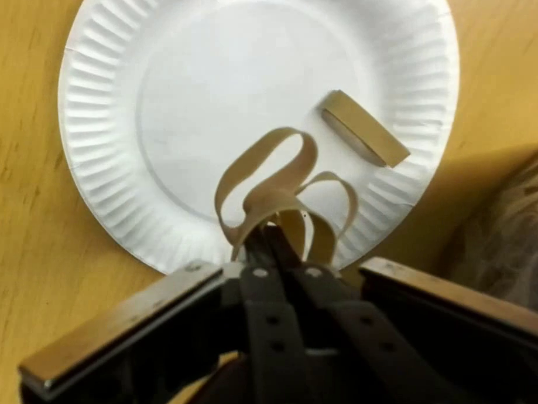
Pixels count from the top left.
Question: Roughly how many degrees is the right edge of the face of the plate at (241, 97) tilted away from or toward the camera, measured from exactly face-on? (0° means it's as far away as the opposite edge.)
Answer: away by 4°

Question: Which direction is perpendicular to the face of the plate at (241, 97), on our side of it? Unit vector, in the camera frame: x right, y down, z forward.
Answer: [0.12, 0.35, -0.93]

